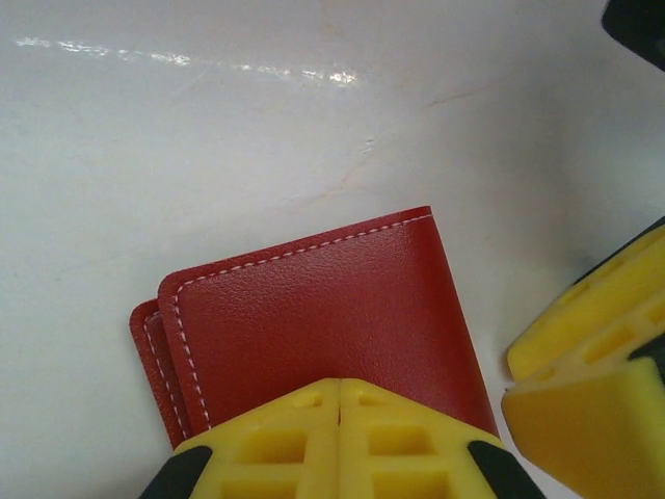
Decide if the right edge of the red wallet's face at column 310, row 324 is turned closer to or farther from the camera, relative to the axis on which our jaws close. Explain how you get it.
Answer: Normal (right, down, forward): [0.27, -0.07, -0.96]
Line between the fingertips: [1.00, -0.02, -0.02]
Result: Farther
